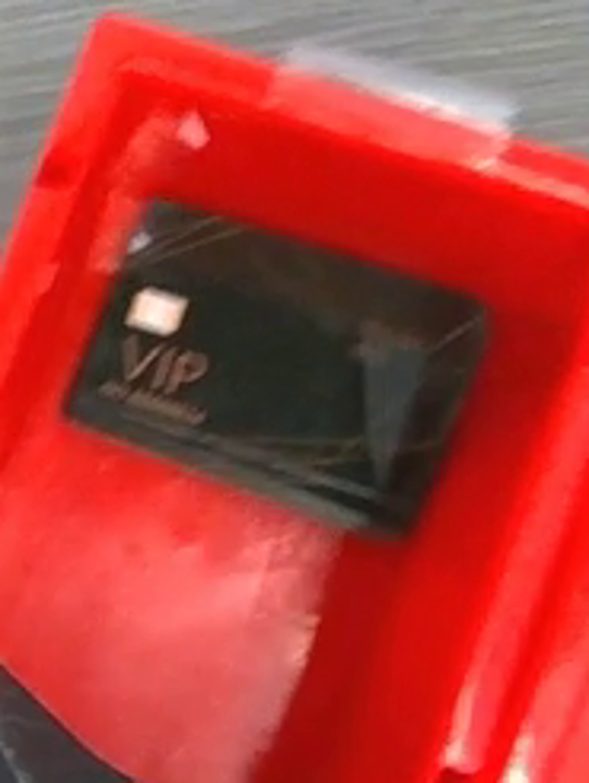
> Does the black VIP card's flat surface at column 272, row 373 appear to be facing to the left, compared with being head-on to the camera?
No.
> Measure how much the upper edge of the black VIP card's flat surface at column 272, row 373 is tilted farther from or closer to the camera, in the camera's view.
Farther by 6 deg.
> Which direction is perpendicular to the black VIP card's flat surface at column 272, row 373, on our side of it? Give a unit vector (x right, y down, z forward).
x=0.18, y=-0.09, z=-0.98
